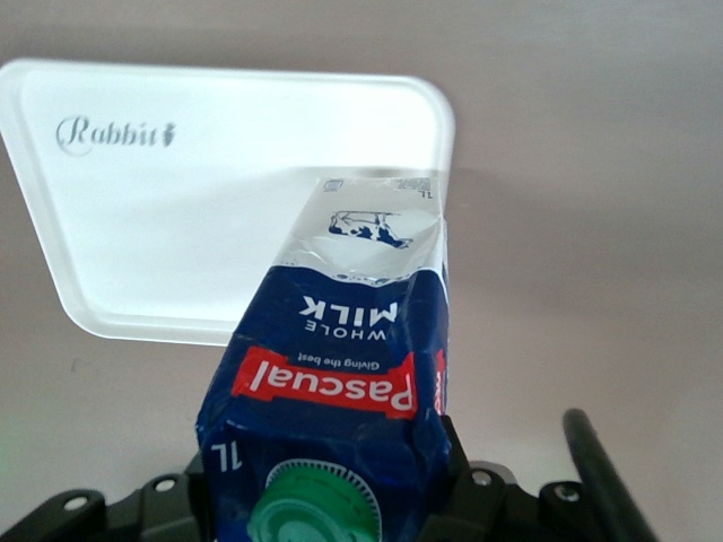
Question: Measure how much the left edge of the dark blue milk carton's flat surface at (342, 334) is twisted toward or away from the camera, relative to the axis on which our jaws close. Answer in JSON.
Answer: {"direction": "toward", "degrees": 1}

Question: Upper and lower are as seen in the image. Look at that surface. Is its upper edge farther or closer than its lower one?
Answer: farther

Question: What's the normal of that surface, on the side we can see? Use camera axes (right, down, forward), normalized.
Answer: (0.01, -0.85, -0.53)

